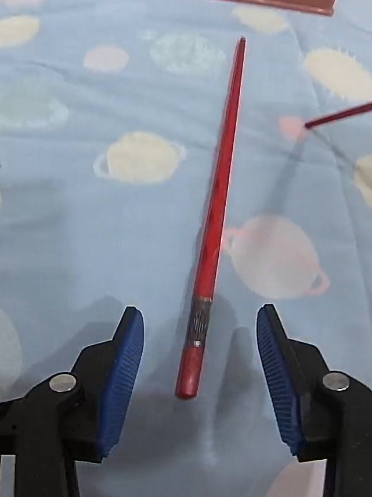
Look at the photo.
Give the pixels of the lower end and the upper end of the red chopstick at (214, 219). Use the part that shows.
(185, 400) and (241, 37)
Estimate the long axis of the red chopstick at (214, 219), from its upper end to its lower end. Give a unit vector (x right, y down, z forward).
x=-0.17, y=0.88, z=-0.45
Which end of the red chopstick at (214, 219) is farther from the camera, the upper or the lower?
Upper
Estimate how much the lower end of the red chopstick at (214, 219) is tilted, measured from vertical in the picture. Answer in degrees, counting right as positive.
-9
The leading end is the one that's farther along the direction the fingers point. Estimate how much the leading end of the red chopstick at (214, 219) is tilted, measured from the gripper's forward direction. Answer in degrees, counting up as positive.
43
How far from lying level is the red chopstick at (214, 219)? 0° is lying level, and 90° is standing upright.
1°
